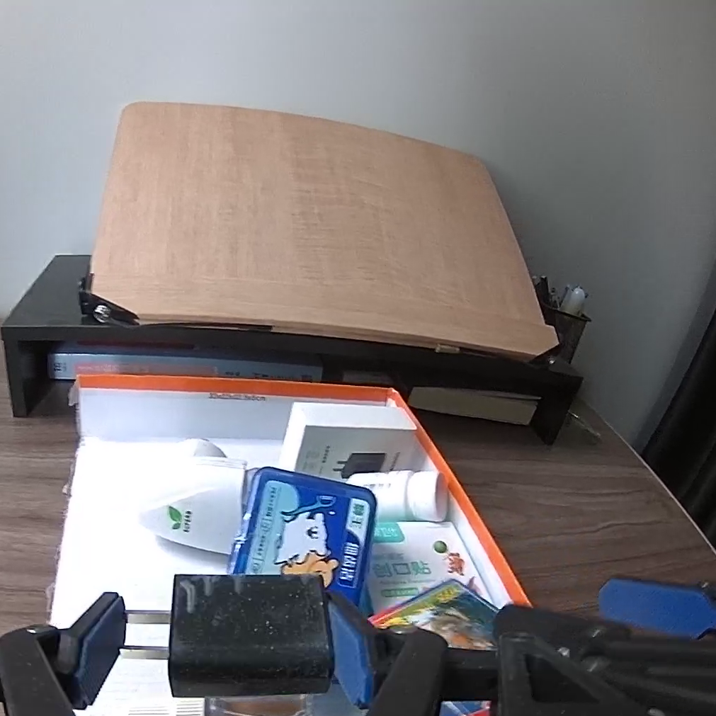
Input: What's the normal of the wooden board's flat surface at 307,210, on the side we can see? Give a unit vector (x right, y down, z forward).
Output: x=0.34, y=-0.47, z=-0.81
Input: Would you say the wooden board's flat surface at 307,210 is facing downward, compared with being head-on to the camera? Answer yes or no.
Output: No
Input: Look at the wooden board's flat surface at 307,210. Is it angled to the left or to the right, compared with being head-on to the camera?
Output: To the right
